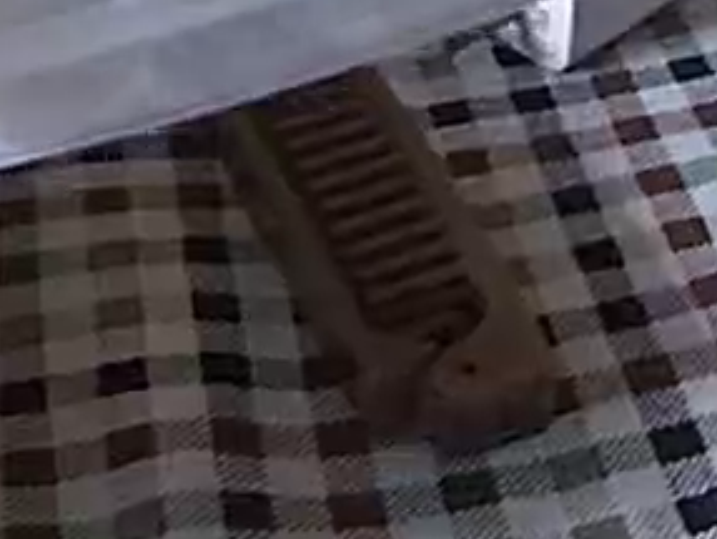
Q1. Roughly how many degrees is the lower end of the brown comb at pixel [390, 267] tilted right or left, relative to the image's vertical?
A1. 28 degrees right

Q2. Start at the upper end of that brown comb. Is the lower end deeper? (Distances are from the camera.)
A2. No

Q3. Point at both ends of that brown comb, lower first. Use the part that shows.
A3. [490, 452] and [294, 78]

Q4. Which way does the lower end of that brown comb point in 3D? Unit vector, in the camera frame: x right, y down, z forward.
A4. [0.33, 0.71, -0.62]

